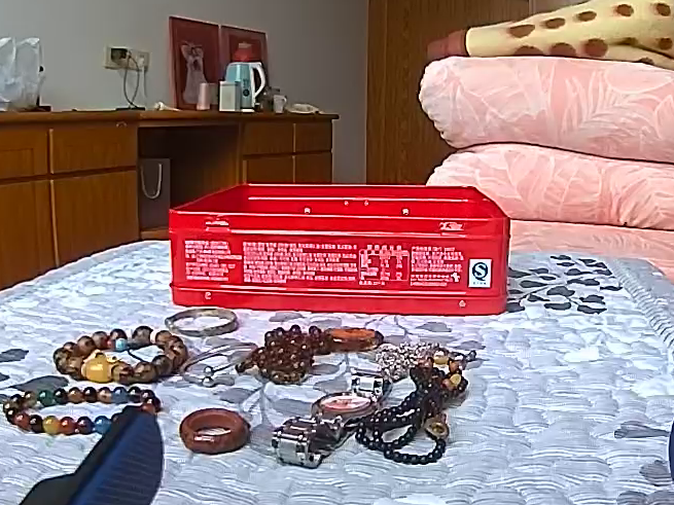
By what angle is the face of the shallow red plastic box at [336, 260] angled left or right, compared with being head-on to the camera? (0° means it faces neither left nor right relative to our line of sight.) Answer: 6 deg left
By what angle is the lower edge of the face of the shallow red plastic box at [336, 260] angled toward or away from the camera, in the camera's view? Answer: 11 deg away from the camera
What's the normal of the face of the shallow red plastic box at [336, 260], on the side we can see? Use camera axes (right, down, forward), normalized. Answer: (-0.10, 0.18, -0.98)
